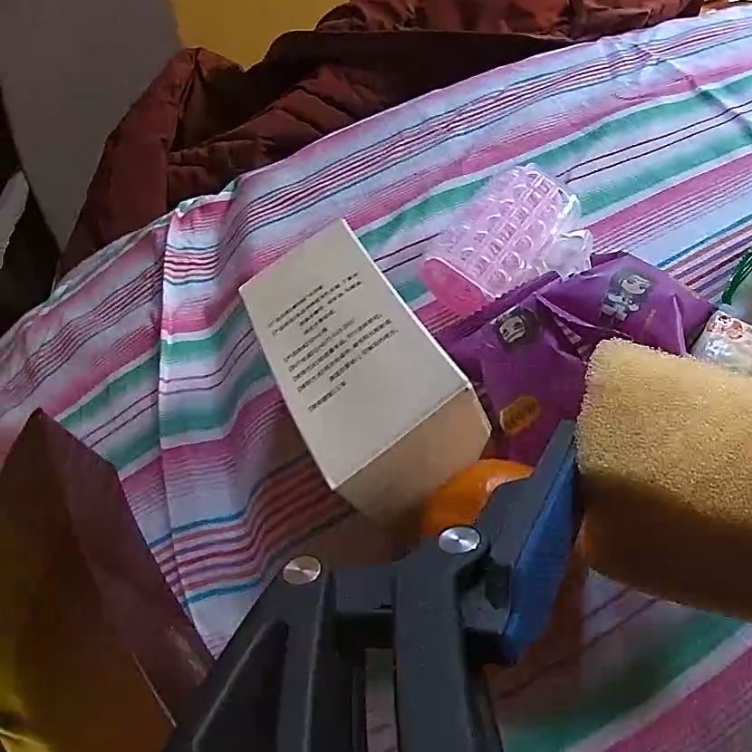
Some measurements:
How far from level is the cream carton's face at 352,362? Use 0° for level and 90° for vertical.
1°
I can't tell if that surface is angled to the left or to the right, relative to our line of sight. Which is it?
left
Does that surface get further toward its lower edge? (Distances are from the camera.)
no
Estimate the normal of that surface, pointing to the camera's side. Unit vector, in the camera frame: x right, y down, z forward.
x=-0.37, y=-0.52, z=-0.77
